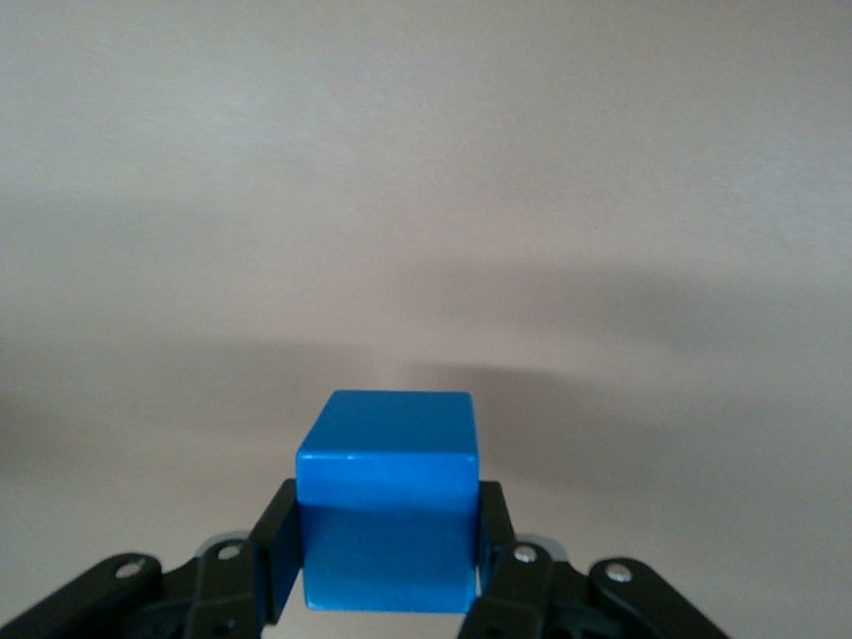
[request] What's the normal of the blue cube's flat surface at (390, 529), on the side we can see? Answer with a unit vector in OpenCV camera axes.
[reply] (-0.04, 0.17, -0.98)
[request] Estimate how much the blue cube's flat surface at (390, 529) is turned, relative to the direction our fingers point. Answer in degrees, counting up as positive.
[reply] -4
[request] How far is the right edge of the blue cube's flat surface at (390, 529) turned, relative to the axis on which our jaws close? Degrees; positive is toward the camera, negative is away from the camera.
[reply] 3
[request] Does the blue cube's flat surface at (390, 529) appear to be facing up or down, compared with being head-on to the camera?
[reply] Down.
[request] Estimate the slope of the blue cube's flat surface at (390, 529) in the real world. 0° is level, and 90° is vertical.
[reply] 3 degrees.
